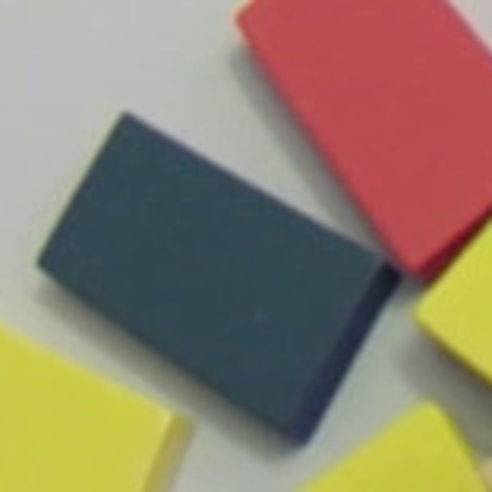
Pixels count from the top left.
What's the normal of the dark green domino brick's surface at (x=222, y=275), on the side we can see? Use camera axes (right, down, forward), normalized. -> x=-0.46, y=-0.31, z=-0.83
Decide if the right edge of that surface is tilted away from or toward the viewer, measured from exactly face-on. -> Toward
